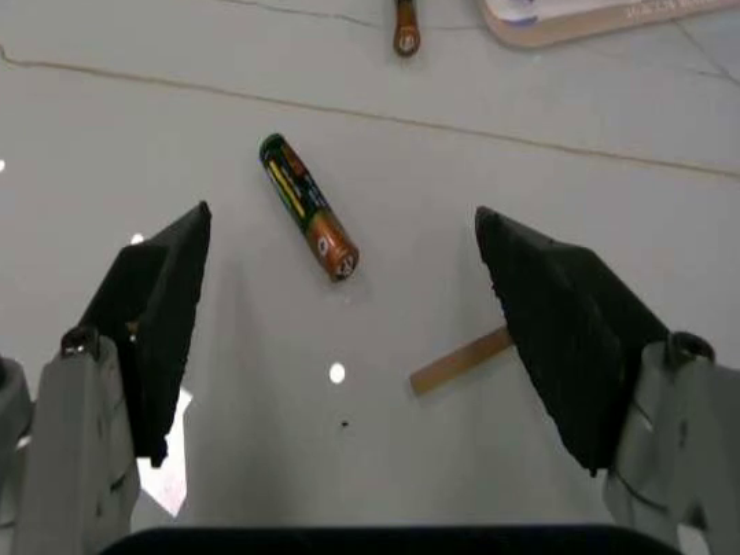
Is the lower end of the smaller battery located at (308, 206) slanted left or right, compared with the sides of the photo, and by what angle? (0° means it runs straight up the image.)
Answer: Right by 31°.
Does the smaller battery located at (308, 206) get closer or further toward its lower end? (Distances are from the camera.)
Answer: Closer.
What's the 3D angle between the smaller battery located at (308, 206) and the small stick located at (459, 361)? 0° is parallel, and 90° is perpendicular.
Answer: 79°.
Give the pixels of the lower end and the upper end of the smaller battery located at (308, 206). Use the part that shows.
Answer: (350, 274) and (266, 137)
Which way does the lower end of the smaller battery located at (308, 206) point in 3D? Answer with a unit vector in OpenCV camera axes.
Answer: x=0.59, y=0.71, z=-0.38
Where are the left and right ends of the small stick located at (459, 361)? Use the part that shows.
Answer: (412, 387) and (509, 334)
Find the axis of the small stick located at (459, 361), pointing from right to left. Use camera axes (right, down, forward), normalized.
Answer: x=-0.90, y=0.35, z=-0.24
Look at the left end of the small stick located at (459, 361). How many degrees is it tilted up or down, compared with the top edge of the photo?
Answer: Down by 29°.
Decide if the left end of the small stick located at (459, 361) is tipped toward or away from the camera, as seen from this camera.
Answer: Toward.
